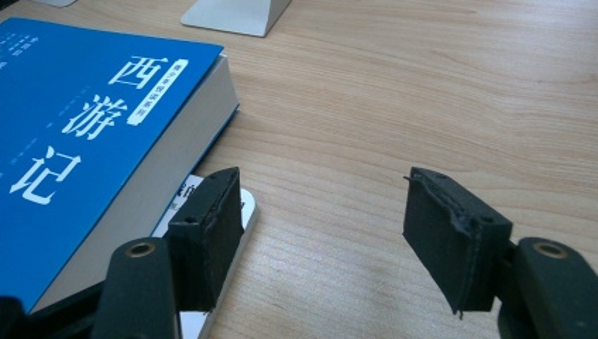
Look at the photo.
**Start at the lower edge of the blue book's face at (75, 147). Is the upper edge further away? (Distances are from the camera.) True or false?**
true

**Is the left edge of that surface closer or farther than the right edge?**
farther

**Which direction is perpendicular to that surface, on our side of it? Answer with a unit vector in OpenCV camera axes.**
x=-0.10, y=-0.54, z=-0.84

